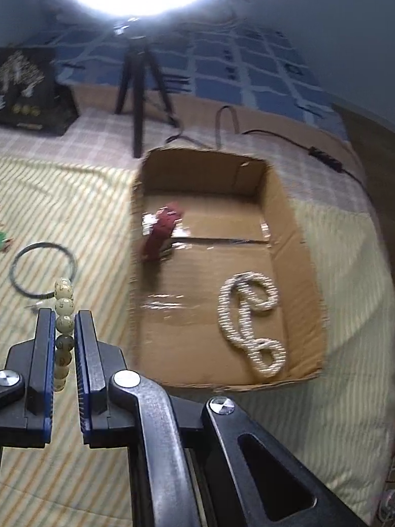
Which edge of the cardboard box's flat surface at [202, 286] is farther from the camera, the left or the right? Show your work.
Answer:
Normal (right, down, forward): (0.20, -0.54, -0.81)
Result: The right edge.
